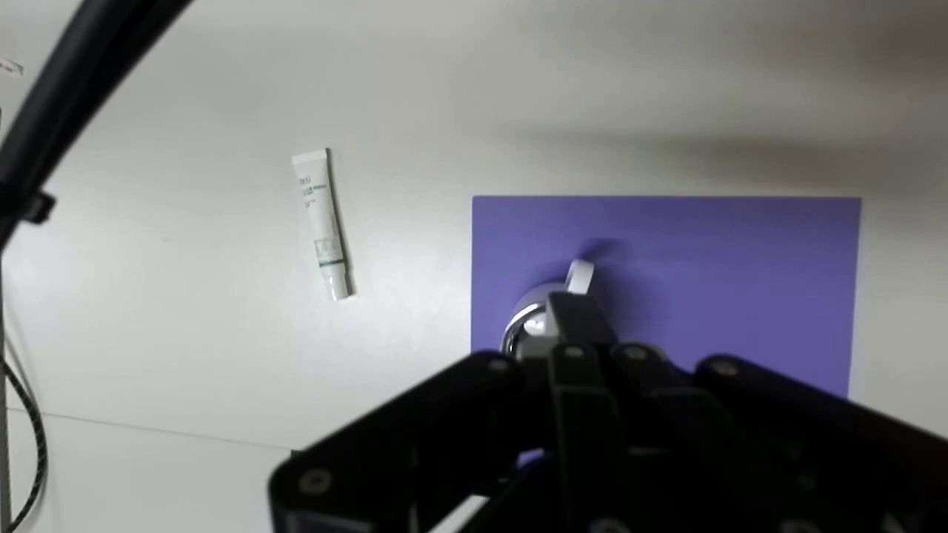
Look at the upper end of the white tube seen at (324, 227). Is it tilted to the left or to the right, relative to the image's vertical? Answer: To the left
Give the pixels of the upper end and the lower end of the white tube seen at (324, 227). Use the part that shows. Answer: (307, 152) and (340, 299)
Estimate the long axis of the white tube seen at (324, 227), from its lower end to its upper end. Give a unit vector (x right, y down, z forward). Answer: [-0.22, -0.97, 0.00]
